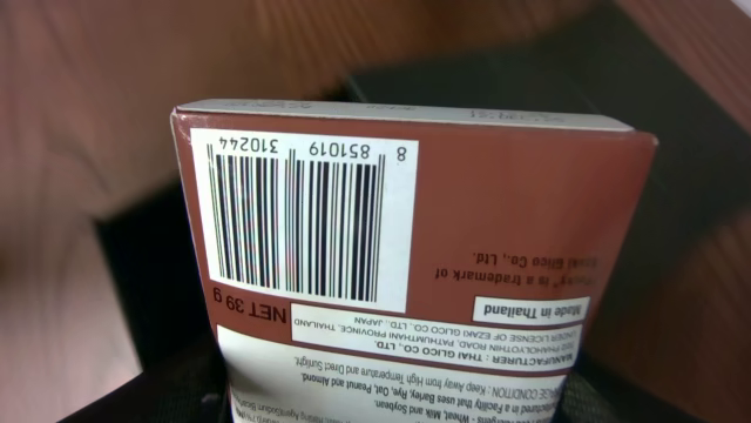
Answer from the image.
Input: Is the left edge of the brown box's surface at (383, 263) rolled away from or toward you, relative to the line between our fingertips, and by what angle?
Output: 11 degrees away.
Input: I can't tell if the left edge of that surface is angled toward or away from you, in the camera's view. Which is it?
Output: Away.
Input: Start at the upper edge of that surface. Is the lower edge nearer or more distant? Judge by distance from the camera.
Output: More distant.
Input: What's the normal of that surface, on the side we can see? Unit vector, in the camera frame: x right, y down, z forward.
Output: (-0.18, 0.37, -0.91)
